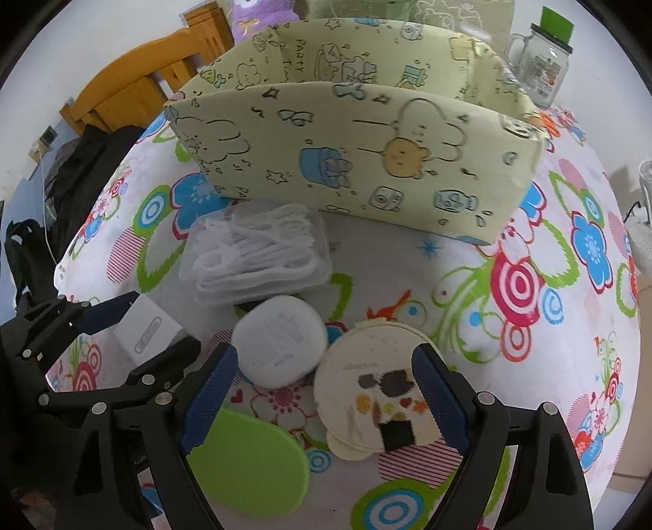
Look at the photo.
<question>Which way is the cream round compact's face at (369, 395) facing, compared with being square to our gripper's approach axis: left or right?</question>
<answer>Left.</answer>
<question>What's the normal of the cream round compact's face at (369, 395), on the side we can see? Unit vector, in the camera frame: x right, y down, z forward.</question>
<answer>(-0.11, -0.36, -0.93)</answer>
